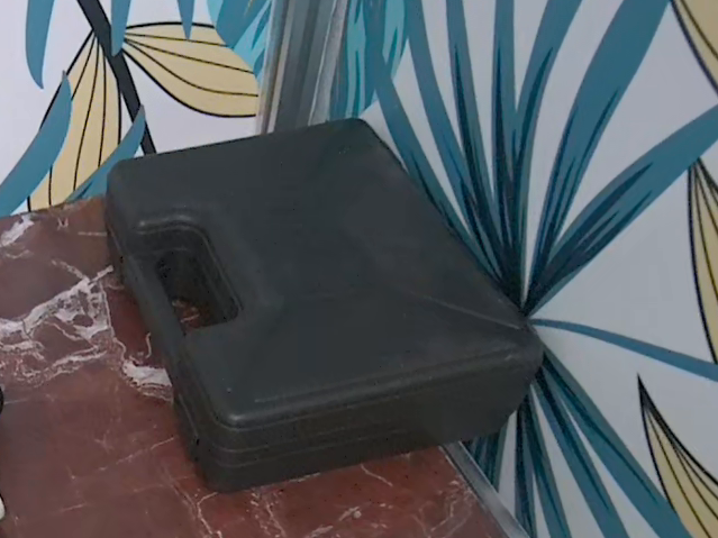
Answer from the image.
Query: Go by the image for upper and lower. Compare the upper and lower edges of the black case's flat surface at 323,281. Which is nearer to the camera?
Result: Lower
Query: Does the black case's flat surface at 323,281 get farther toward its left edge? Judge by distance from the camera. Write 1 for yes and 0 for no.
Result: 0
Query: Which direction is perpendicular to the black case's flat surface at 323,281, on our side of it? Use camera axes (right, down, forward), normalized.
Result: (0.21, -0.78, -0.59)
